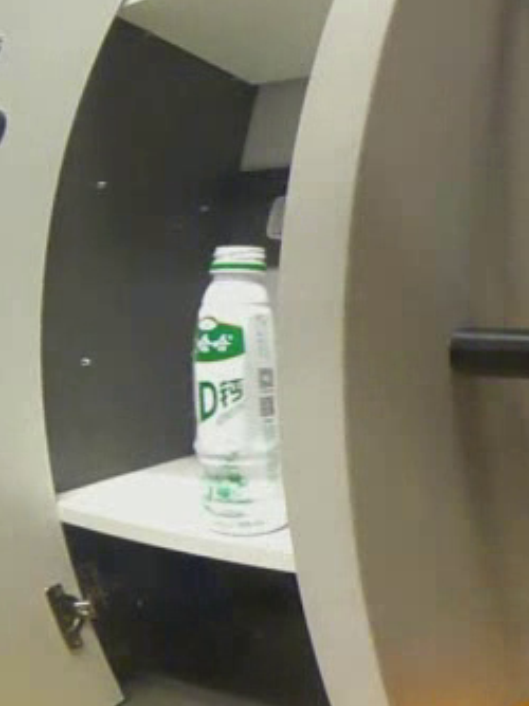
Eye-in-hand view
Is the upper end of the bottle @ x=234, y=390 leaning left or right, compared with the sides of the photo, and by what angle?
0°

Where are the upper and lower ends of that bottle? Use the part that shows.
x=243, y=245 and x=244, y=534

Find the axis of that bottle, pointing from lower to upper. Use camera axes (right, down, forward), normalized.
[0.02, -1.00, 0.04]

